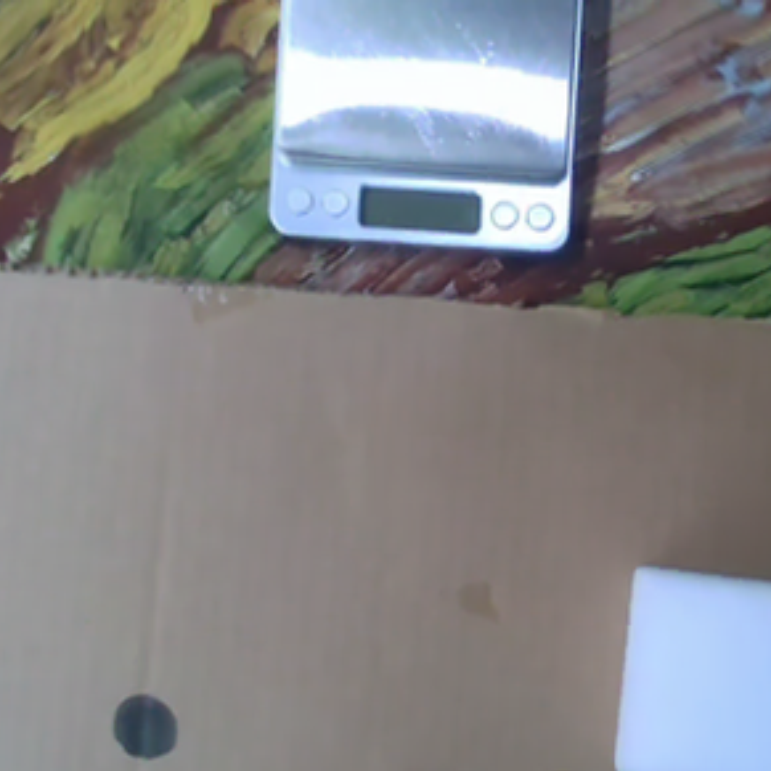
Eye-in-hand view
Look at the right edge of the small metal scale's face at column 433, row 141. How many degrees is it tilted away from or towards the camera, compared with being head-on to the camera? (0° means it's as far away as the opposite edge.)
towards by 4 deg
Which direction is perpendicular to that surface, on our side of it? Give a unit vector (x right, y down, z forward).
(-0.11, -0.04, -0.99)
